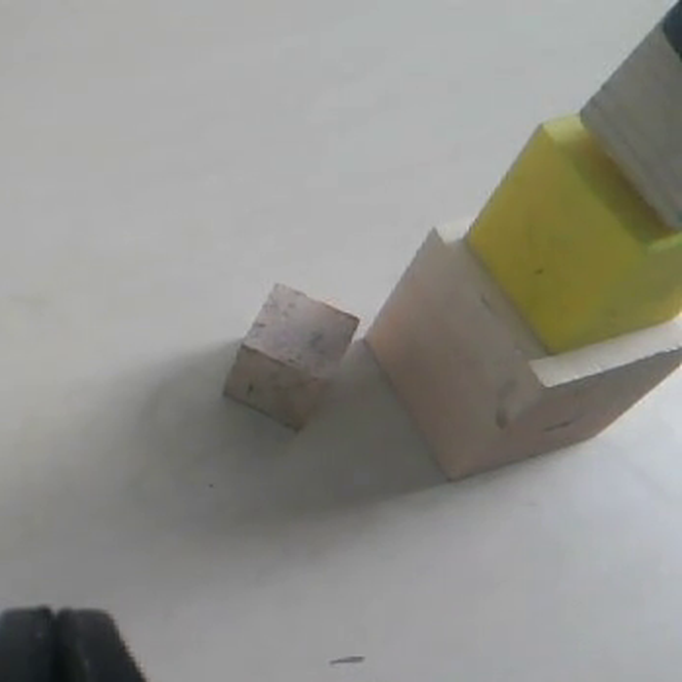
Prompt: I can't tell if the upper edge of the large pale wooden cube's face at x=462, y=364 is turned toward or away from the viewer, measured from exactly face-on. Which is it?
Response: Toward

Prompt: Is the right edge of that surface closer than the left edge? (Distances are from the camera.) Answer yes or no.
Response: Yes

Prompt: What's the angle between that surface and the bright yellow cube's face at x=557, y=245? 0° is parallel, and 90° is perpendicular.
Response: 2°

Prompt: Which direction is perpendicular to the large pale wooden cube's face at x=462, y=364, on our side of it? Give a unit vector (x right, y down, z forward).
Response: (-0.84, 0.22, -0.50)

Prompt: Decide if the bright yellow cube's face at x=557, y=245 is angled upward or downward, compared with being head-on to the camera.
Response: Down

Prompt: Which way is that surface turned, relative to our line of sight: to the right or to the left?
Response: Left

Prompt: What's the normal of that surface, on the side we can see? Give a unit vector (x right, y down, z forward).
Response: (-0.82, 0.25, -0.51)

